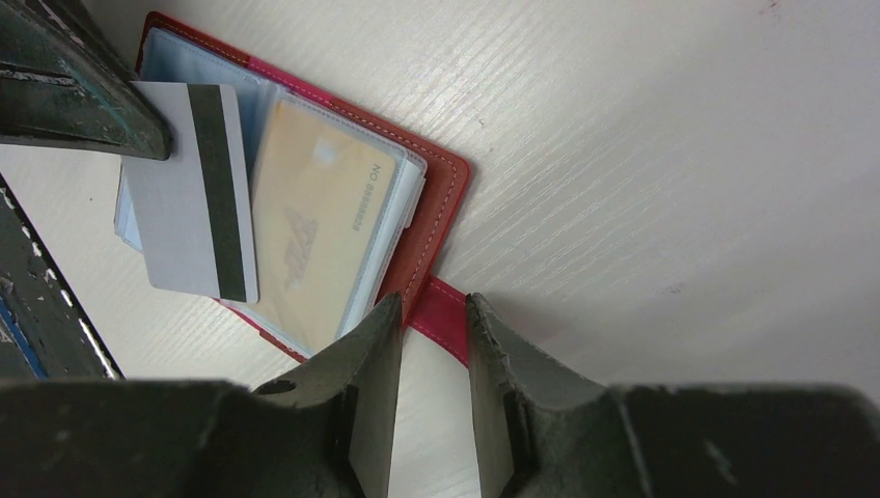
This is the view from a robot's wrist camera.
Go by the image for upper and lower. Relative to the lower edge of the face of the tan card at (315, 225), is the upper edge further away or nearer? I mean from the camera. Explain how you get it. Normal (right, down, forward): (-0.42, 0.17, -0.89)
Result: Nearer.
